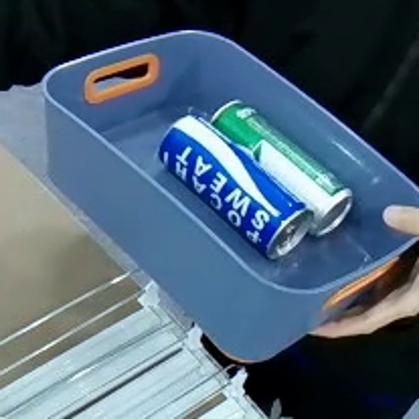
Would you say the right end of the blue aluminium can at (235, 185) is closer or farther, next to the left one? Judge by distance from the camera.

closer

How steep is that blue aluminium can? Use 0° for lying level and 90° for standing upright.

2 degrees

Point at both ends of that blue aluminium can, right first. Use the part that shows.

(300, 242) and (169, 129)

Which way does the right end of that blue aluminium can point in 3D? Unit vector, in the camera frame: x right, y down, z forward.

(0.69, 0.62, -0.38)

